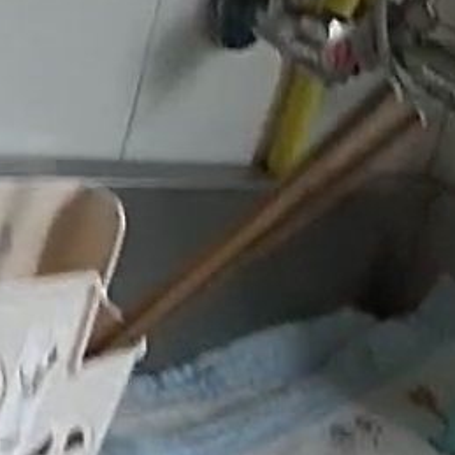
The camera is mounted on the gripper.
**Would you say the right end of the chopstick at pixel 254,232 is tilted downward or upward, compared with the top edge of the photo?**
Up

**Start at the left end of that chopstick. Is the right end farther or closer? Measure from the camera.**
Closer

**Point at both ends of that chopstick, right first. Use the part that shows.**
411,101 and 90,358

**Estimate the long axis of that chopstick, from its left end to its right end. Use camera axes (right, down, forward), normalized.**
(0.78, -0.60, -0.20)

